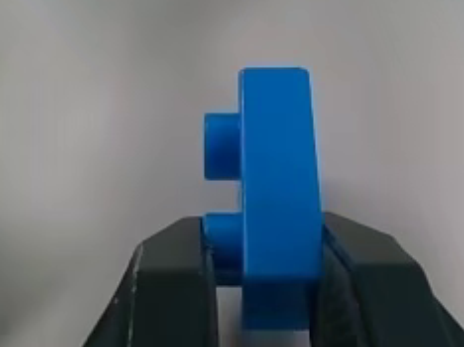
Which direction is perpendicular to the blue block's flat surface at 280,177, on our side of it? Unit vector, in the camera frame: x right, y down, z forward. x=0.02, y=-0.46, z=-0.89
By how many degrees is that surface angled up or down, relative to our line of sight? up by 27°
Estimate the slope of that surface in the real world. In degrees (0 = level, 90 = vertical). 5°
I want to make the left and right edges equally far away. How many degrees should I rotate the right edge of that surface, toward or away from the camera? turn it toward the camera by 5°
